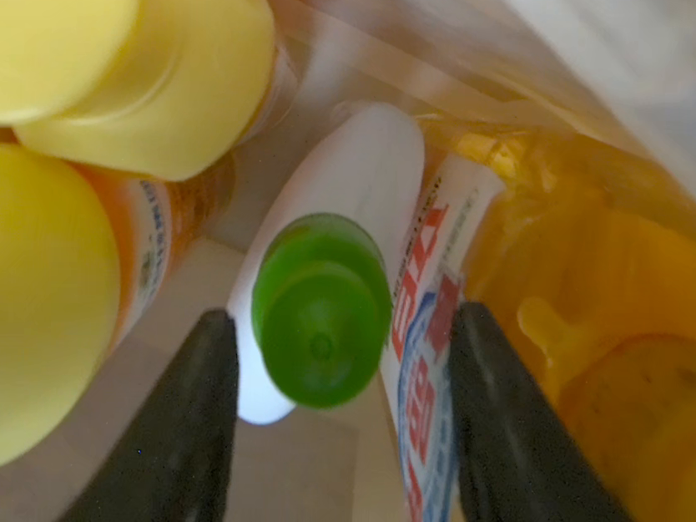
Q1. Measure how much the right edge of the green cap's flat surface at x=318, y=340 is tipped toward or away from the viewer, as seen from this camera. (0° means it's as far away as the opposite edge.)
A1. 0°.

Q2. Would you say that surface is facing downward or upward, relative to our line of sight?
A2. Downward.

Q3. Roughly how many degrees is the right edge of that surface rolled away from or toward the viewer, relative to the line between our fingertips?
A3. 3° away from the viewer.

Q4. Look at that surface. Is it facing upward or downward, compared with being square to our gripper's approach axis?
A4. Upward.

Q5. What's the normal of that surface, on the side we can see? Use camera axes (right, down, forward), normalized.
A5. (0.05, 0.31, -0.95)

